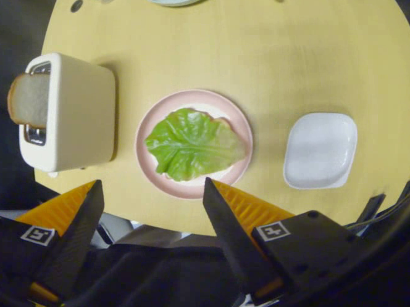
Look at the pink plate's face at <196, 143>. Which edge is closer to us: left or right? Right.
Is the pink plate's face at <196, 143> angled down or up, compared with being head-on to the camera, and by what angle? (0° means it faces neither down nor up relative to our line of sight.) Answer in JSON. {"direction": "down", "degrees": 7}
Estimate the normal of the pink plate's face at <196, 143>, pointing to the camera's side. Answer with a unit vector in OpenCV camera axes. x=-0.17, y=0.18, z=-0.97
